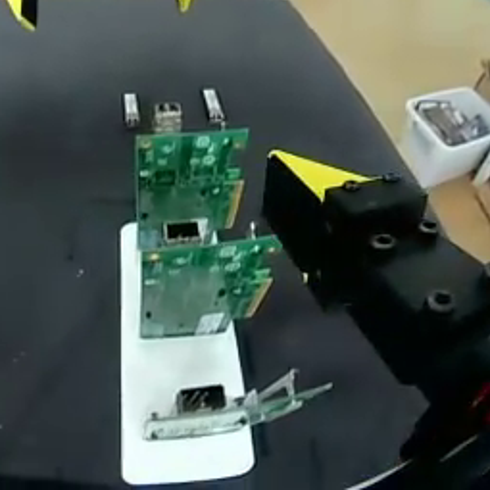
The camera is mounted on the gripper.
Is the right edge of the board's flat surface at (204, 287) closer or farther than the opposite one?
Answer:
Farther
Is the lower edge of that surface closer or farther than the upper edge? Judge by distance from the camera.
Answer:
Farther
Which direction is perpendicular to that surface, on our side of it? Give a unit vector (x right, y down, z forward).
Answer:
[0.22, 0.83, -0.52]
